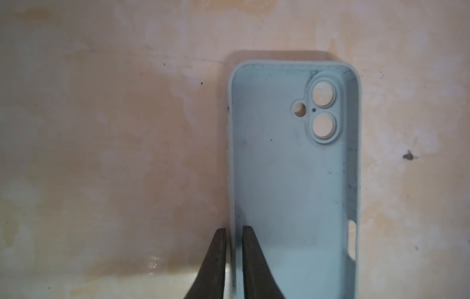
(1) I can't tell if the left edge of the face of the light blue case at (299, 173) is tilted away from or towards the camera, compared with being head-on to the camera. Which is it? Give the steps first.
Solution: Normal (right, down, forward): (0.12, 0.07, -0.99)
Result: Towards.
